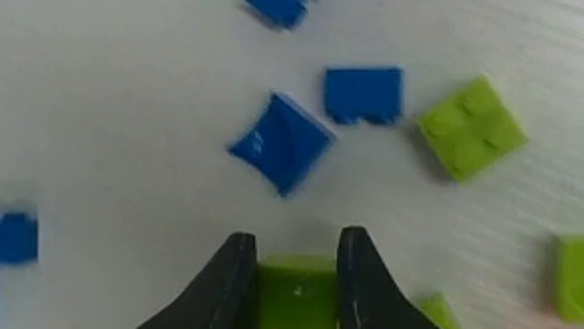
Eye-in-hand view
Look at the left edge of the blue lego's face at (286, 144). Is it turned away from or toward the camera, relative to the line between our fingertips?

Away from the camera

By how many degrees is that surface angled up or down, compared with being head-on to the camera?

Up by 3 degrees

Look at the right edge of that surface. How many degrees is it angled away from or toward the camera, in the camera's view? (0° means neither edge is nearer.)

Toward the camera by 22 degrees

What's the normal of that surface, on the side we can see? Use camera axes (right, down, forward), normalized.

[-0.36, -0.02, -0.93]

